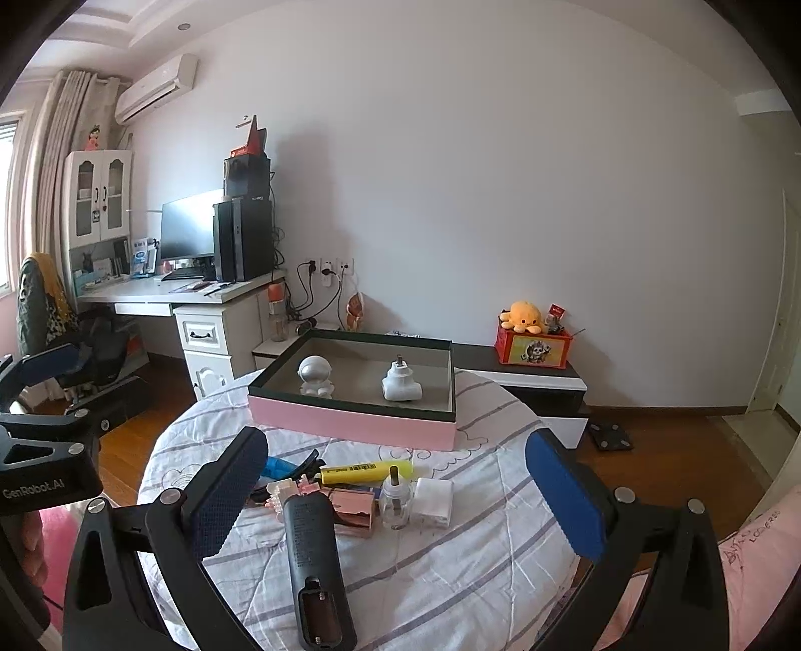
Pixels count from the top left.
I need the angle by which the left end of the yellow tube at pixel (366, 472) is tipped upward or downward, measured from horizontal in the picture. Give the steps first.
Ends: left (320, 477); right (412, 464)
Result: downward by 8 deg
